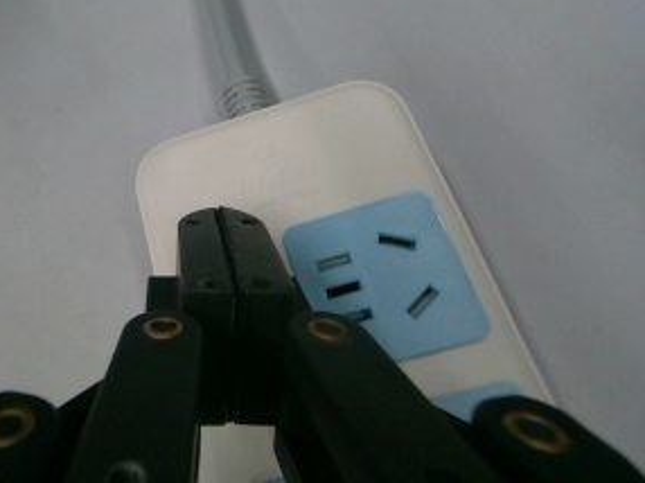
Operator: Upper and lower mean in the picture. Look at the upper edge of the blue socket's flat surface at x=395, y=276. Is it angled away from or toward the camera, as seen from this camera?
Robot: away from the camera
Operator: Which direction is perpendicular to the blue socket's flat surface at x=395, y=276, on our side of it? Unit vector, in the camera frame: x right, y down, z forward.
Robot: x=0.06, y=-0.28, z=-0.96
